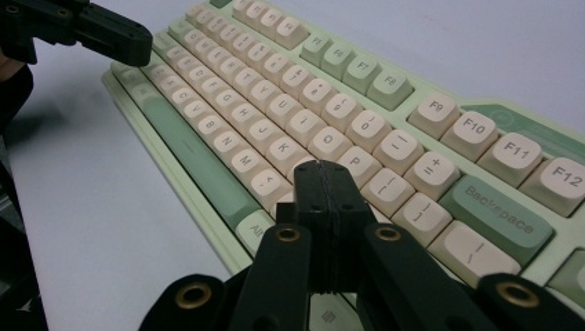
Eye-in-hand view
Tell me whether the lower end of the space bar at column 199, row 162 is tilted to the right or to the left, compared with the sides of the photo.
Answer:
To the right
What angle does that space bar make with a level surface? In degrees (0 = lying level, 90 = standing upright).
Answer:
1°
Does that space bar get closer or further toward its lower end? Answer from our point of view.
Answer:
Closer
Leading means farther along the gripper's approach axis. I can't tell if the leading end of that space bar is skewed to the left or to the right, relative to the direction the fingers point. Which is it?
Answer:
To the left
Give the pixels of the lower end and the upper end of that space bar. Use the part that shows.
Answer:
column 245, row 219 and column 149, row 100
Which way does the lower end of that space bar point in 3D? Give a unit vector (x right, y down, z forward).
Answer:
[0.63, 0.59, -0.51]
